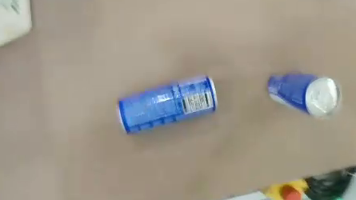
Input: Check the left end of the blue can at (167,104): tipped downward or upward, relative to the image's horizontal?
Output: Downward
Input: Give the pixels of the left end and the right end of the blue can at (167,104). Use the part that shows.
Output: (119,119) and (215,92)
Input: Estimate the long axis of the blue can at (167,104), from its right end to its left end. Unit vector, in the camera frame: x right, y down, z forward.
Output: x=-0.97, y=0.25, z=-0.03
